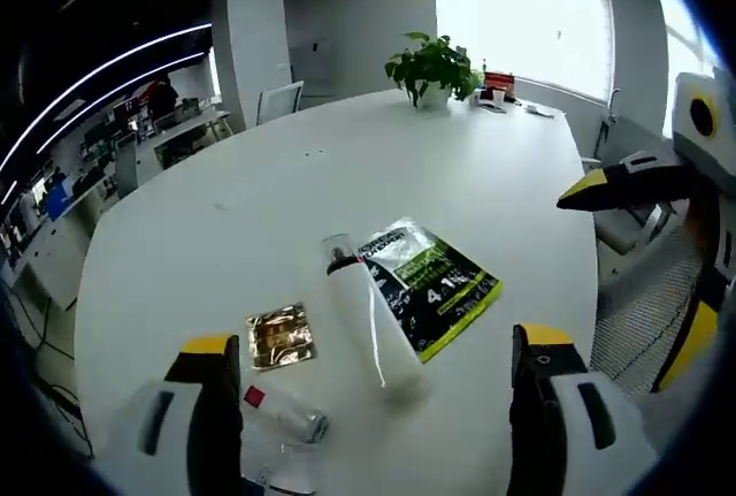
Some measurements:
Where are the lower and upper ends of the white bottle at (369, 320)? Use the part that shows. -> (409, 399) and (331, 237)
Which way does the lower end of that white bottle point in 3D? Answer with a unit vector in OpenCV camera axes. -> x=0.36, y=0.62, z=-0.70
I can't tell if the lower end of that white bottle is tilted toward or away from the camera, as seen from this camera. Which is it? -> toward the camera
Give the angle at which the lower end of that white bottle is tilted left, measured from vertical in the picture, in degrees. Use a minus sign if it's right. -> -26
